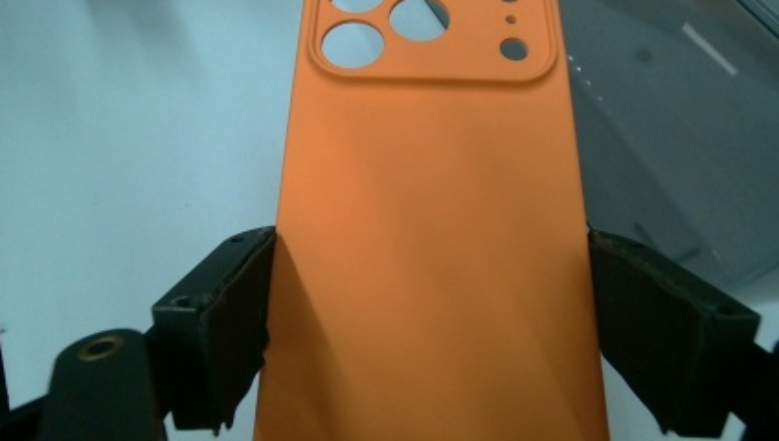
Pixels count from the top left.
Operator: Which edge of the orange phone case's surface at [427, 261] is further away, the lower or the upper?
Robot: upper
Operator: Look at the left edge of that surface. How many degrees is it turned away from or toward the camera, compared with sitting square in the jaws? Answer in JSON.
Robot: {"direction": "away", "degrees": 2}
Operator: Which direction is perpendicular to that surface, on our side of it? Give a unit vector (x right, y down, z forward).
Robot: (-0.02, -0.26, -0.97)
